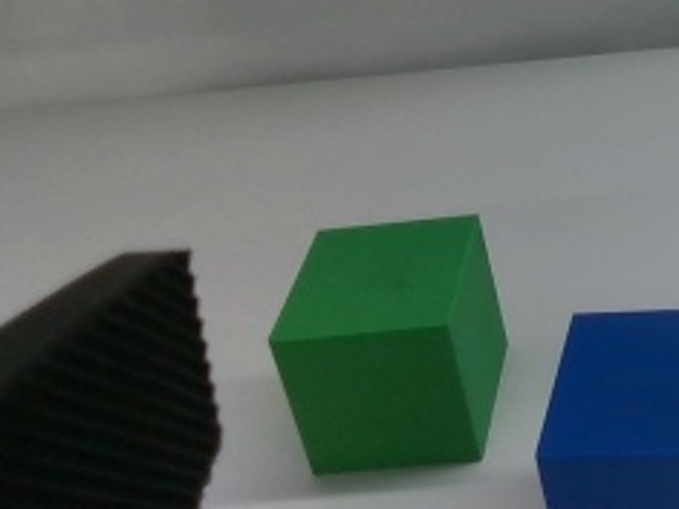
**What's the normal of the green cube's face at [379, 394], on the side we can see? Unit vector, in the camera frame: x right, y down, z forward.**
(-0.20, 0.61, -0.76)

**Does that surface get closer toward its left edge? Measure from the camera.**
Nope

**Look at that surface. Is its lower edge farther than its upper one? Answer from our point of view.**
Yep

